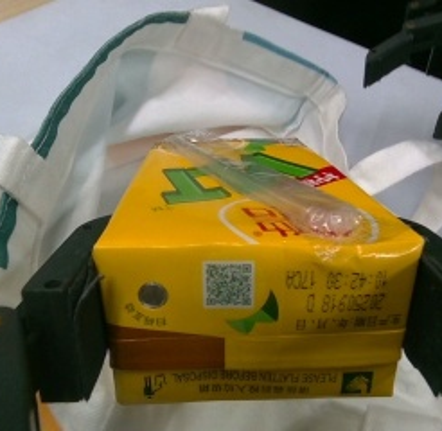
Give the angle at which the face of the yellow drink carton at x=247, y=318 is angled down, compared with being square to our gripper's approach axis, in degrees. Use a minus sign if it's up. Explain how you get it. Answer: Normal (right, down, forward): x=0.02, y=0.38, z=-0.92
Fingers: x=-0.03, y=-0.30, z=0.95
Result: 5
